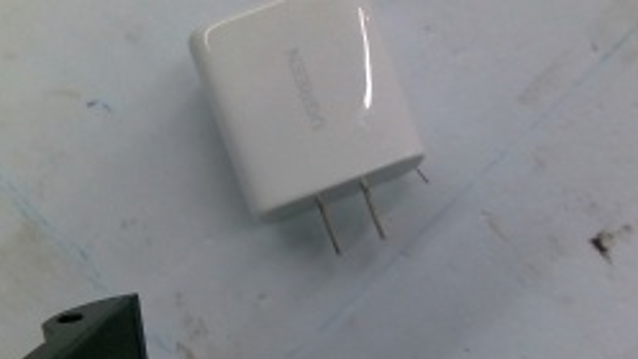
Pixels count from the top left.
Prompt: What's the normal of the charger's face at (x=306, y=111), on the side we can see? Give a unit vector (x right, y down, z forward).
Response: [-0.04, -0.18, -0.98]

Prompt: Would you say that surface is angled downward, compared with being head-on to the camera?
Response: no

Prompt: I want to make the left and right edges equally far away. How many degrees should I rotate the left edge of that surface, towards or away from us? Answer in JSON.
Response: {"turn": "towards", "degrees": 3}

